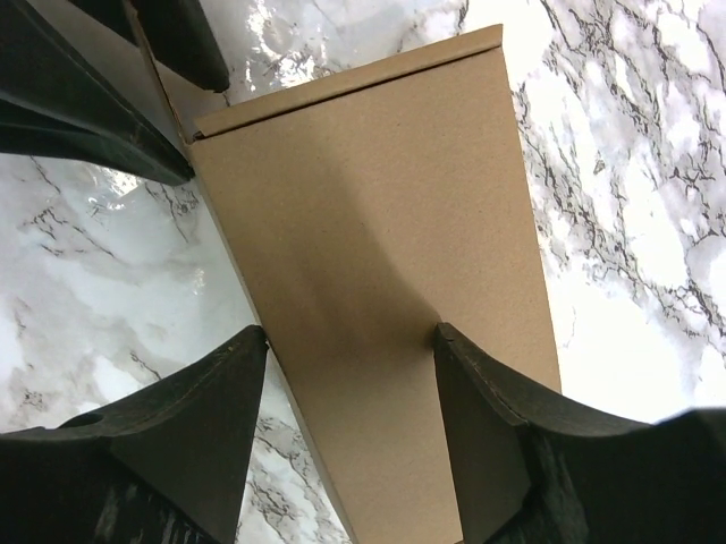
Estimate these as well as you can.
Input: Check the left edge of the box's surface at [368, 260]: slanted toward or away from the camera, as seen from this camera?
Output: toward the camera
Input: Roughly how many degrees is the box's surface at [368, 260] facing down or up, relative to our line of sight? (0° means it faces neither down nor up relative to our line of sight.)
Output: down by 14 degrees
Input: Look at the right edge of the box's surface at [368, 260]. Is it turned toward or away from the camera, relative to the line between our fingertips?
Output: away from the camera
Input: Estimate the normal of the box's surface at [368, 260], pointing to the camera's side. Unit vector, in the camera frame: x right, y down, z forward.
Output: x=0.23, y=0.26, z=-0.94
